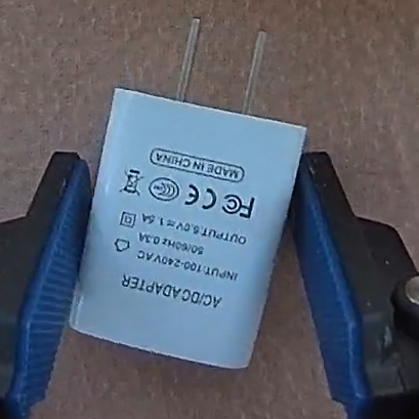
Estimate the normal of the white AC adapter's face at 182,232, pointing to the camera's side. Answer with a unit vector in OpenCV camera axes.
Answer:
x=0.02, y=0.06, z=-1.00
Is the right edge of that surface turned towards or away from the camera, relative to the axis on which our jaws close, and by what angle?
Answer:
1° towards
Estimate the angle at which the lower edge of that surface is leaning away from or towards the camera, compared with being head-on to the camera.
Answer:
6° away
